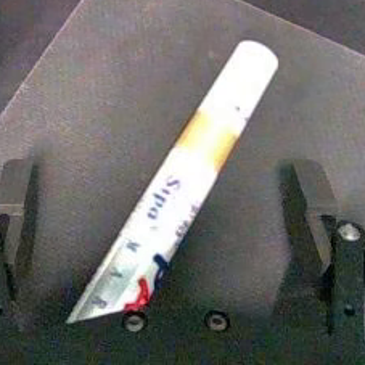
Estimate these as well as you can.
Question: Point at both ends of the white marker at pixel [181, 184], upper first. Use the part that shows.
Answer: [262, 44] and [92, 339]

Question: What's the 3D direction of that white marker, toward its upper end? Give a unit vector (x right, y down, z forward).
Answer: [0.49, -0.80, 0.35]

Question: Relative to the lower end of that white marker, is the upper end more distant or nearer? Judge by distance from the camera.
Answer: More distant

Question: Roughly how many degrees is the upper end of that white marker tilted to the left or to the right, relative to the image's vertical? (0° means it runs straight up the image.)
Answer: To the right by 30 deg

